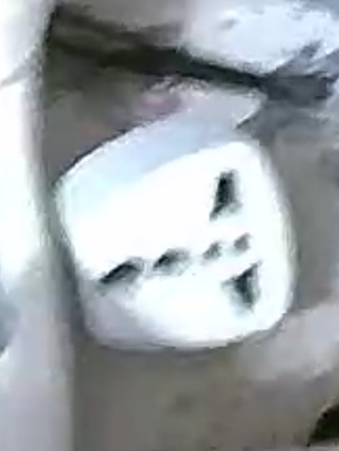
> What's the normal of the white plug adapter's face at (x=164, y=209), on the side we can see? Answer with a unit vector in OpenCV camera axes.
x=0.20, y=0.28, z=-0.94
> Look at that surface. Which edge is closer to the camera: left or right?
left
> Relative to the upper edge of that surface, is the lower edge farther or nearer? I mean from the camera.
farther
